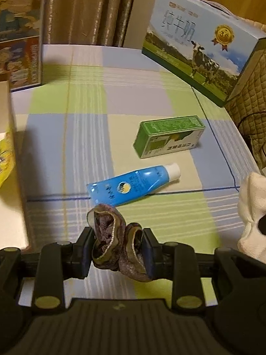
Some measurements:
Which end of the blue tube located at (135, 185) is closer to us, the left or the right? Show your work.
Ends: right (179, 169); left (90, 200)
Axis, left to right (right, down, forward): x=0.92, y=-0.31, z=0.22
Result: left
